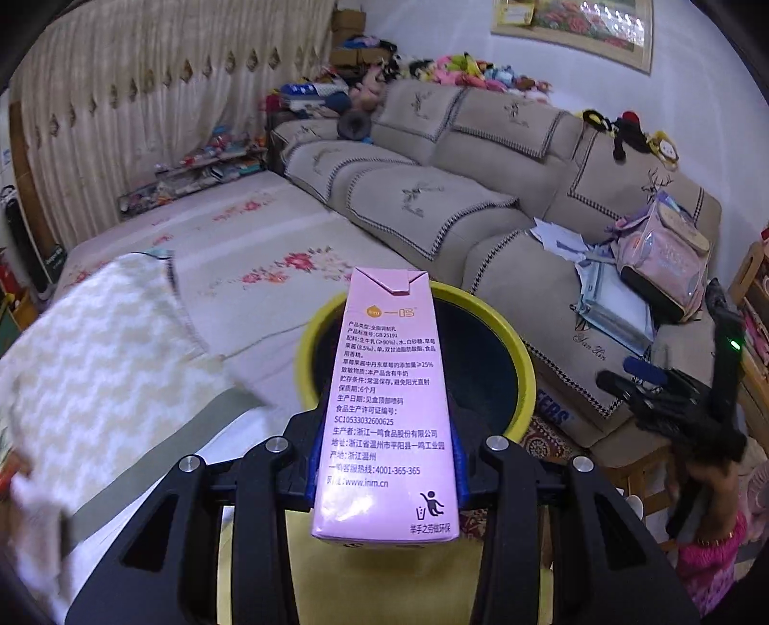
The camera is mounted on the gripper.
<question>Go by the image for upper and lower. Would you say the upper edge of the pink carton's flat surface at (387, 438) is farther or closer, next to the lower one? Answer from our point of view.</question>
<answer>farther</answer>
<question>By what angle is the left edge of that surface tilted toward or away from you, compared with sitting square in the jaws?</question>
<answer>toward by 1 degree</answer>
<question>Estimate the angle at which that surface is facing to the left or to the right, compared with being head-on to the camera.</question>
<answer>right by 3 degrees</answer>
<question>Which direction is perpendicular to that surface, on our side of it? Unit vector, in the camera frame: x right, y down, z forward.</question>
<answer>x=0.03, y=-0.74, z=-0.67</answer>
